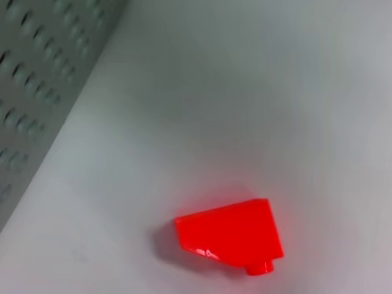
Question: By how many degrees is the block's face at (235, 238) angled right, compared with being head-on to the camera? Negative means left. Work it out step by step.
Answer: Normal (right, down, forward): [0.06, -0.02, -1.00]
Result: 7

